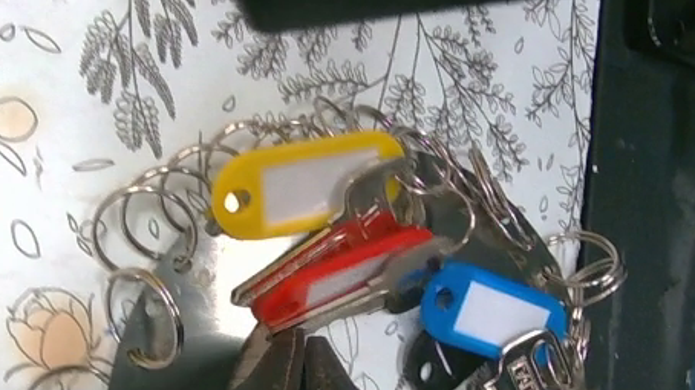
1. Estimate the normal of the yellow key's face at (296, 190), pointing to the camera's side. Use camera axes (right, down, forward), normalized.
x=0.44, y=0.29, z=-0.85
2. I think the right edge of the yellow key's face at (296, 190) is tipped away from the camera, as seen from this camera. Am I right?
Yes
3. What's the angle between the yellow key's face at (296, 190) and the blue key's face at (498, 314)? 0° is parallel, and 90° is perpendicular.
16°
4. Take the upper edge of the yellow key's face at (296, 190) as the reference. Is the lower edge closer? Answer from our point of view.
No
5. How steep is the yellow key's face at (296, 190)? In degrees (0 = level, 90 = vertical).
25°
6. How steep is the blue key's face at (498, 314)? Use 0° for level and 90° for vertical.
10°
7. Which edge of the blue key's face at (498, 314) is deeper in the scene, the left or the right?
Right
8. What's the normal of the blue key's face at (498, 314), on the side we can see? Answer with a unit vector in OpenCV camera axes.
x=0.45, y=0.03, z=-0.89
